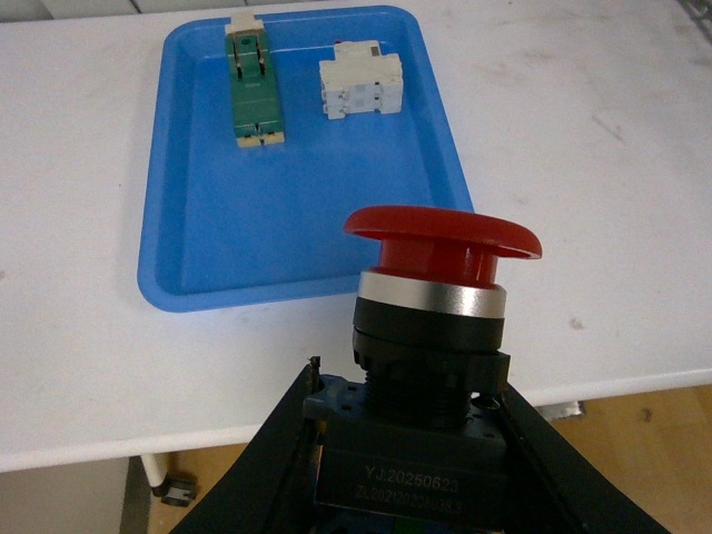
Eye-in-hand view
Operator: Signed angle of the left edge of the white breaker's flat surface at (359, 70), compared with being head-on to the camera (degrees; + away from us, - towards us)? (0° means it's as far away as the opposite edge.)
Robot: 0
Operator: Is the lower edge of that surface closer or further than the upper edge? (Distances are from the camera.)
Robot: closer
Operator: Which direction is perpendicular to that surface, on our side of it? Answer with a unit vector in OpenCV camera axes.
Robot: (-0.01, -0.44, -0.90)
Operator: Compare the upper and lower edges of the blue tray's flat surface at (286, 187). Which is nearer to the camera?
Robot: the lower edge
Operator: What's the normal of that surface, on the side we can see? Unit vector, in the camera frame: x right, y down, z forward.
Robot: (-0.01, -0.44, -0.90)
